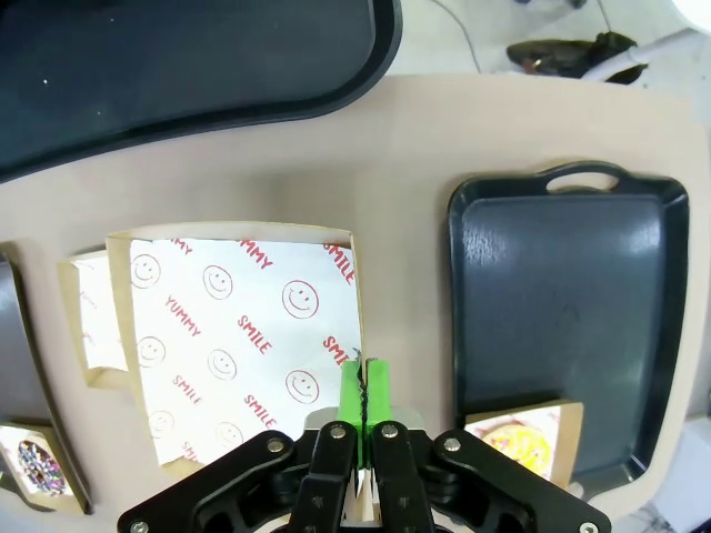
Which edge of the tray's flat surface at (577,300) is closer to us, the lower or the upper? Upper
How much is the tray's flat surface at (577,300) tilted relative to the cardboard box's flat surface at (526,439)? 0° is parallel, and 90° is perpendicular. 9°
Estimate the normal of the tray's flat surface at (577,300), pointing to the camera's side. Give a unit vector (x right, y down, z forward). (0.00, 0.17, -0.99)
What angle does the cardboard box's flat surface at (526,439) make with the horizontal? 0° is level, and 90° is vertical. 10°
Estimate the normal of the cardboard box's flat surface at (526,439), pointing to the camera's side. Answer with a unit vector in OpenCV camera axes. (0.05, 0.01, -1.00)
